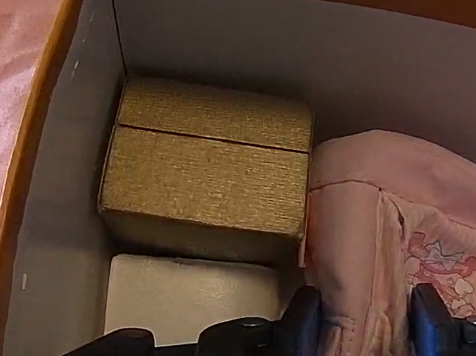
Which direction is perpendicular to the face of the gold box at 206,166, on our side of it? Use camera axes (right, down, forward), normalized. [0.09, -0.32, -0.94]
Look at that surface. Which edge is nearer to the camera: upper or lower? Lower
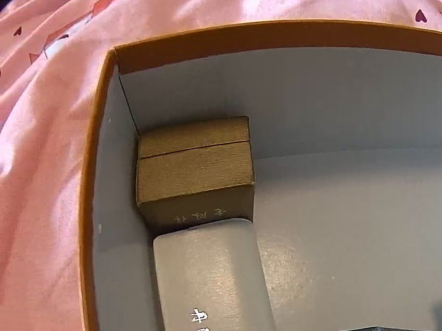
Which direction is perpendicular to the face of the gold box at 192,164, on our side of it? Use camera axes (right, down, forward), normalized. [-0.03, -0.50, -0.86]
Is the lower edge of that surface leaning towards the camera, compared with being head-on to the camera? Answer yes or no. Yes
